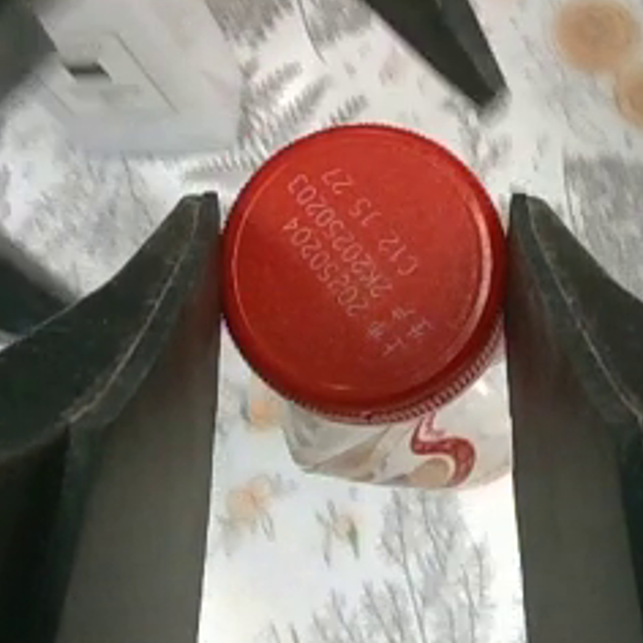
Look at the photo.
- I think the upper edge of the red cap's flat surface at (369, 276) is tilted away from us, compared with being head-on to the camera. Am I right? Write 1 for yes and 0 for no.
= 1
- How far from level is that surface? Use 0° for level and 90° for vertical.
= 5 degrees
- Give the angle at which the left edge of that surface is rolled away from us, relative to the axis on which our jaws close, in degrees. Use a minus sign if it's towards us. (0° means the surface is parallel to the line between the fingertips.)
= 5
